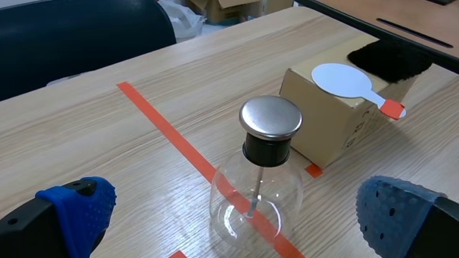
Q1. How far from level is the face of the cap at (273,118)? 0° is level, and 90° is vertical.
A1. 7 deg

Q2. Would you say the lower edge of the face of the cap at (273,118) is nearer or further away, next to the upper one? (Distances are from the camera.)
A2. Nearer

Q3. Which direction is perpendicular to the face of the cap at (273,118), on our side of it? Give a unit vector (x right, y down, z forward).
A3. x=0.01, y=-0.68, z=-0.73

